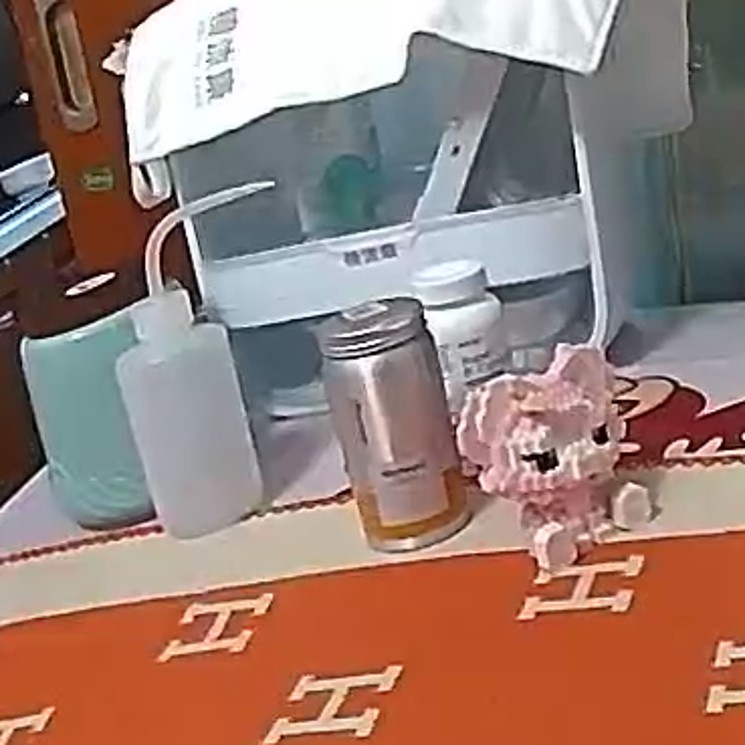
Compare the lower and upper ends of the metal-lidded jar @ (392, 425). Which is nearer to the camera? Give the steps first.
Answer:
Ends: upper (364, 304); lower (422, 545)
Axis, lower to upper (right, down, forward): (-0.25, -0.95, -0.21)
Result: upper
